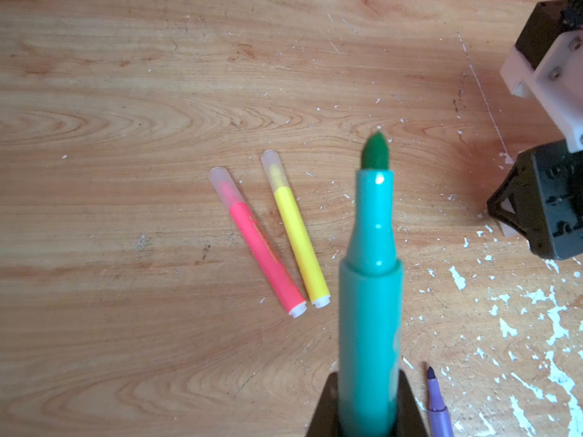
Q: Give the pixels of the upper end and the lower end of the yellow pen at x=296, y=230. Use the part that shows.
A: x=266, y=150 and x=324, y=306
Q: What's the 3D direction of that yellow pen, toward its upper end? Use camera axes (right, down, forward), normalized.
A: x=-0.33, y=-0.87, z=0.37
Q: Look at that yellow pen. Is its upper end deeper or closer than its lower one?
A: deeper
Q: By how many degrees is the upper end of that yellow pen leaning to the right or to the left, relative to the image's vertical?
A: left by 20°
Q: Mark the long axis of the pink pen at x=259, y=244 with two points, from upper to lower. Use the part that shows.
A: x=213, y=168 and x=300, y=314
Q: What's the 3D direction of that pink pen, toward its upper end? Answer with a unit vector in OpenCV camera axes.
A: x=-0.51, y=-0.77, z=0.38
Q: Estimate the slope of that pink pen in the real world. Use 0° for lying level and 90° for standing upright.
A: 1°
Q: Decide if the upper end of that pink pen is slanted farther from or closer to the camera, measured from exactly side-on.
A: farther
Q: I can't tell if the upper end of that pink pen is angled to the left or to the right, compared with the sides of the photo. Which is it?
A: left
